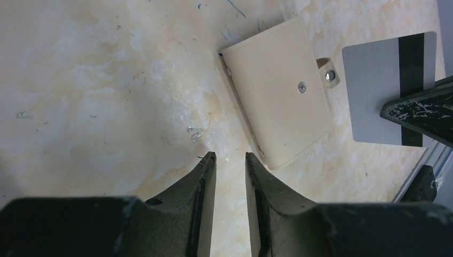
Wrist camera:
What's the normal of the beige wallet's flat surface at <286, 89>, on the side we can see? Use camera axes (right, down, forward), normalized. (0.45, 0.12, -0.88)
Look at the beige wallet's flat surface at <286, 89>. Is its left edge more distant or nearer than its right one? Nearer
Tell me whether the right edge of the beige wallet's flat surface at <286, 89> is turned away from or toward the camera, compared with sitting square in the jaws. Away
